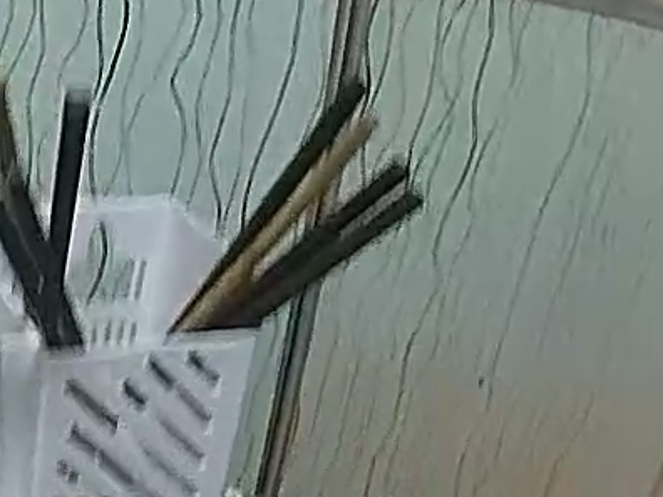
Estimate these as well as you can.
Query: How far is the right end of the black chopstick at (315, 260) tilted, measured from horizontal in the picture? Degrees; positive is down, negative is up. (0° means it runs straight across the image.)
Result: -35
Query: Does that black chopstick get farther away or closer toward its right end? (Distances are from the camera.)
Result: Closer
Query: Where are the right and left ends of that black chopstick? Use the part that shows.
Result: (417, 188) and (212, 332)
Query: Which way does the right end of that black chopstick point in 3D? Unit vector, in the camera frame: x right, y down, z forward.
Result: [0.77, -0.54, -0.32]
